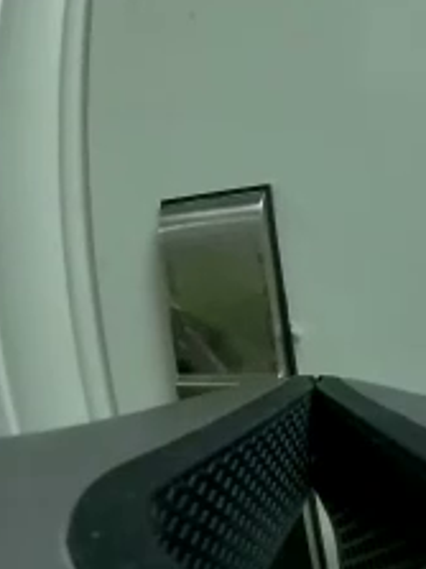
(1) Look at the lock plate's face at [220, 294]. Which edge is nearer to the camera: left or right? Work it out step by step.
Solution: Normal (right, down, forward): x=-0.44, y=0.10, z=-0.89
Result: Right
